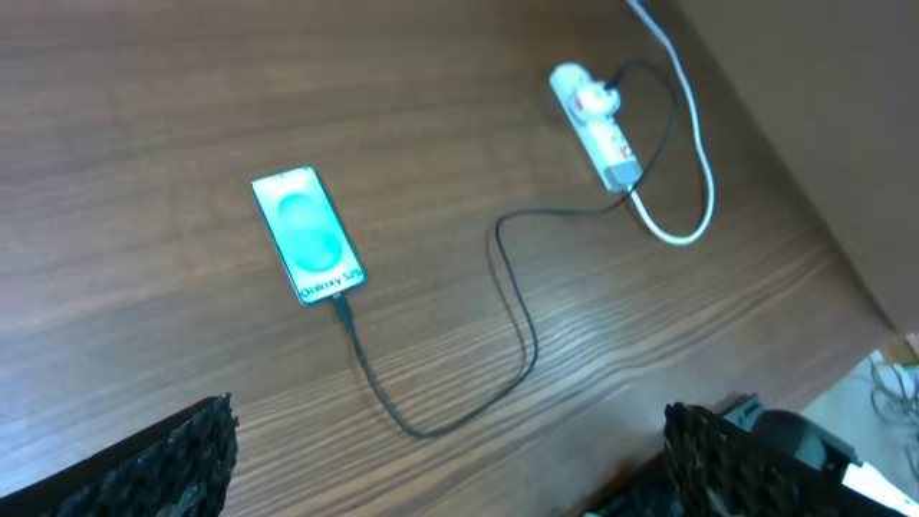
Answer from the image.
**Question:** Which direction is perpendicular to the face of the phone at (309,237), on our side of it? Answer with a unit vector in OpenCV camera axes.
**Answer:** x=0.31, y=-0.36, z=-0.88

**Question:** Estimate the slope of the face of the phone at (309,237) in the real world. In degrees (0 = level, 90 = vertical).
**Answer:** 2 degrees.

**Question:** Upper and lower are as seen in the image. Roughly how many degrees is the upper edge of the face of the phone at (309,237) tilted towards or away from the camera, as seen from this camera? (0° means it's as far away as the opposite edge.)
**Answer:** Away by 23 degrees.

